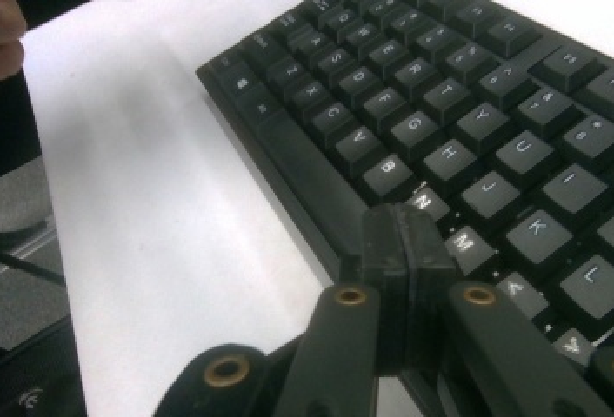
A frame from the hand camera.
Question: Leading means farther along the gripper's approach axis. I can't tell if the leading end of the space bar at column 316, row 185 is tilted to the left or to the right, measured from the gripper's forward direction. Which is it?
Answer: to the left

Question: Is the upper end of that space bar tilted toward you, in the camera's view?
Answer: no

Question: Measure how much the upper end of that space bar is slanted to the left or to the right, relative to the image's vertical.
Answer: to the left by 35 degrees

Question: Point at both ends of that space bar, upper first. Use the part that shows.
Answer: column 268, row 117 and column 362, row 251

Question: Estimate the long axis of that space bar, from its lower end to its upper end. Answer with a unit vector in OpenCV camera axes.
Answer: [-0.43, -0.67, 0.60]

